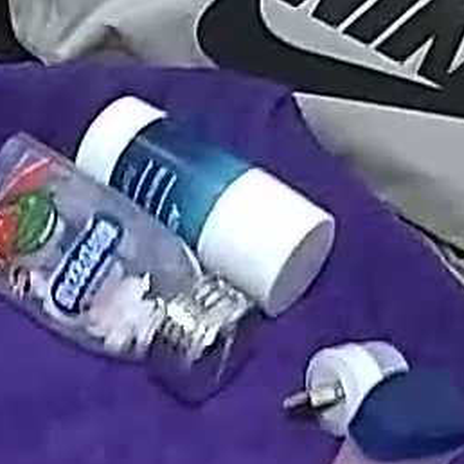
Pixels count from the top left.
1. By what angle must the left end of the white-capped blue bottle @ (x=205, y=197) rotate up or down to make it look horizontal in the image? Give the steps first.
Ends: left (x=94, y=117); right (x=313, y=281)
Result: Turn it down by 37 degrees
